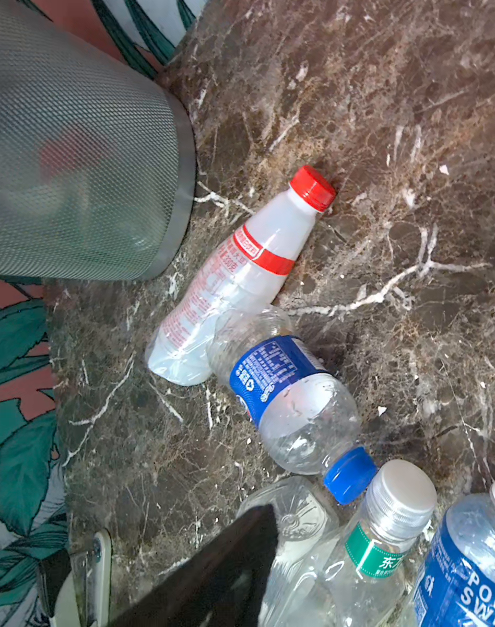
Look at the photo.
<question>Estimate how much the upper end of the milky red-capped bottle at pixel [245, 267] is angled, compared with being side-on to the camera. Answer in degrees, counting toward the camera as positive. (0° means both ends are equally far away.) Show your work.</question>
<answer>Ends: upper [326, 179]; lower [151, 370]
Axis, lower to upper (right, down, forward): (0.59, -0.68, -0.43)
Result: 23</answer>
